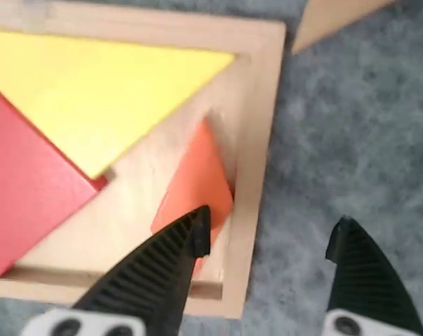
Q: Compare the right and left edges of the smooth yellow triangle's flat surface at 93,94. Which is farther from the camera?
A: Left
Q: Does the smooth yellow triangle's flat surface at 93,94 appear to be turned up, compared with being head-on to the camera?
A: Nope
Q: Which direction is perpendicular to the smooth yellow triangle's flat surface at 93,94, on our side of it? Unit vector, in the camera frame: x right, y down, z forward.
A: (-0.08, 0.41, -0.91)
